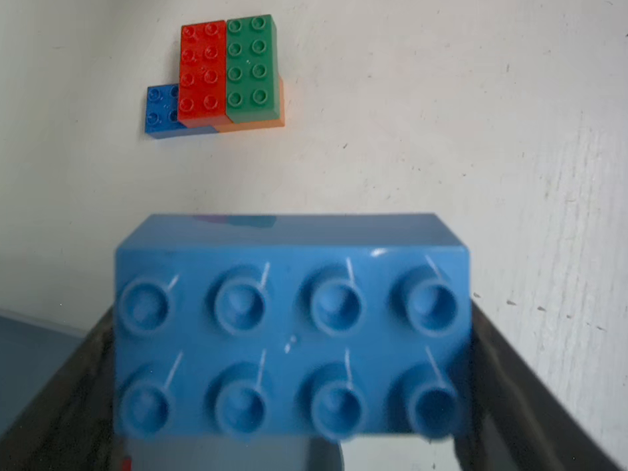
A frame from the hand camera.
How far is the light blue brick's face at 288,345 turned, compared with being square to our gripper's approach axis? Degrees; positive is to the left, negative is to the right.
-1
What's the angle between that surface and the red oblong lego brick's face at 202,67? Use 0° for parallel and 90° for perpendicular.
21 degrees.
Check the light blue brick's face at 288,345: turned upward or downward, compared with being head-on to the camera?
Down.
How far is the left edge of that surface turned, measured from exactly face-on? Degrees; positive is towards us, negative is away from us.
0
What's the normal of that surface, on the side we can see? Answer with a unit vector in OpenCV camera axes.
x=0.05, y=0.34, z=-0.94
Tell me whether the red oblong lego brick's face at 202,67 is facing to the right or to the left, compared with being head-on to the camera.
Left.
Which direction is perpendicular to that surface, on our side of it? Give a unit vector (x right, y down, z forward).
x=-0.11, y=0.01, z=-0.99
